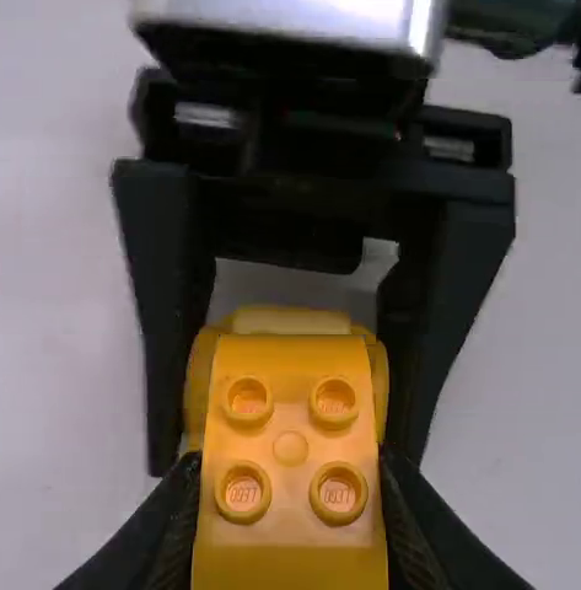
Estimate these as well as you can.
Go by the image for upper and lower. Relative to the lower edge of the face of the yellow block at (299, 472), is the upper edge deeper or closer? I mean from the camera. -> deeper
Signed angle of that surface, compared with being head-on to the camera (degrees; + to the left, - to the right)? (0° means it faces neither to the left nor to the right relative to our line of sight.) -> -2
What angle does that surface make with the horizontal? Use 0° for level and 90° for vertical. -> 2 degrees
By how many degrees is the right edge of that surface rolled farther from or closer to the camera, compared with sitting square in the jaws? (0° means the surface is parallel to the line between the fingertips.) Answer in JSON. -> {"direction": "farther", "degrees": 2}
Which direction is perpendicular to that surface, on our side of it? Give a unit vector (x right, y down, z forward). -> (0.03, -0.57, -0.82)
